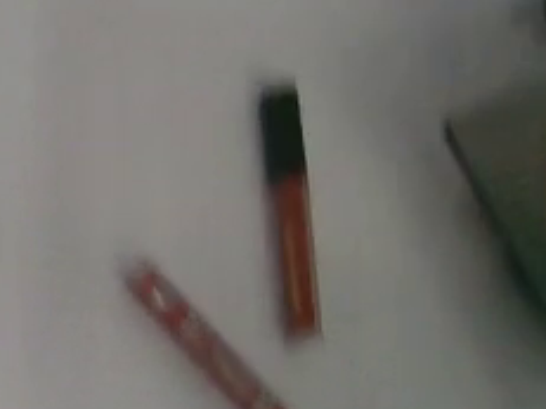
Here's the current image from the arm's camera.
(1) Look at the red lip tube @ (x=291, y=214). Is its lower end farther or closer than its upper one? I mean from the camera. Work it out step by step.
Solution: Ends: lower (x=304, y=338); upper (x=276, y=86)
Axis, upper to lower (right, down, forward): x=0.17, y=0.96, z=-0.23
Result: Closer.
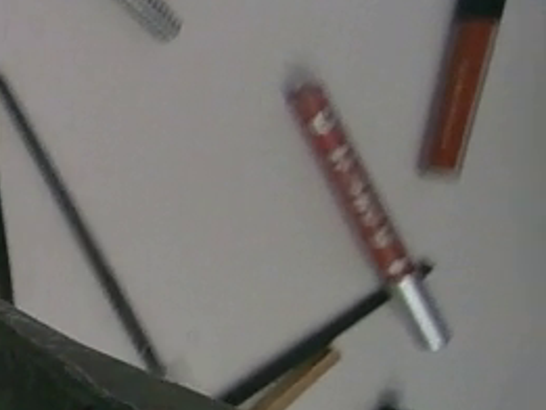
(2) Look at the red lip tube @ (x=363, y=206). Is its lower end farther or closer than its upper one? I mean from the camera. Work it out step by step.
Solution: Ends: lower (x=440, y=349); upper (x=294, y=75)
Axis, upper to lower (right, down, forward): x=0.36, y=0.77, z=0.52
Result: Farther.
